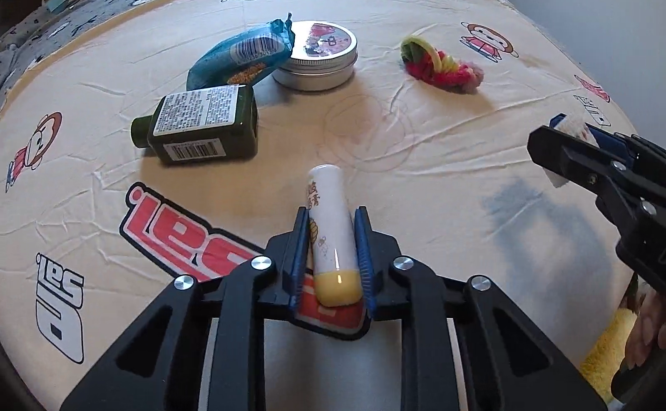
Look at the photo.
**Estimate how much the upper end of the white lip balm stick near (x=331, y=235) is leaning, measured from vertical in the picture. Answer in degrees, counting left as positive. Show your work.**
Ends: upper (x=322, y=164); lower (x=341, y=306)
Result: 8

